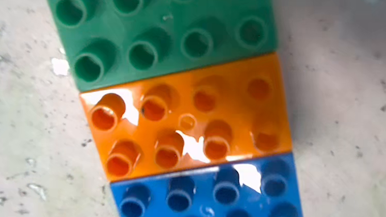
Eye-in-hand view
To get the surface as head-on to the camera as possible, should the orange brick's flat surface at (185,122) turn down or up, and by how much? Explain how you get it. Normal (right, down, forward): (-0.12, 0.45, -0.88)
Result: Turn it 29 degrees up.
